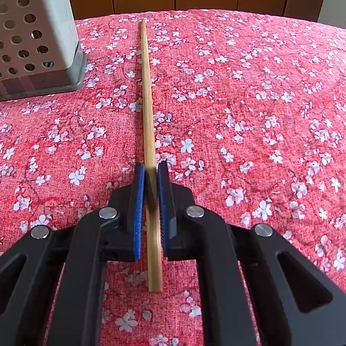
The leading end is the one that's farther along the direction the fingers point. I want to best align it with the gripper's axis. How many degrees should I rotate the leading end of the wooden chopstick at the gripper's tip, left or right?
Turn it 3° right
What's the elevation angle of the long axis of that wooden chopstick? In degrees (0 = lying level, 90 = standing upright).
1°
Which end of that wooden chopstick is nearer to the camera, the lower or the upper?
Lower
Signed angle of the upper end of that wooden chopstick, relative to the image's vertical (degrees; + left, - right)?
3
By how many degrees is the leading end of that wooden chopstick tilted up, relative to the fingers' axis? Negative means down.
36
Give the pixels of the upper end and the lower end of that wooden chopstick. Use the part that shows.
(143,19) and (156,292)
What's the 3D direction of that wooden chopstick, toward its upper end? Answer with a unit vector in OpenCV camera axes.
[-0.10, -0.91, 0.40]
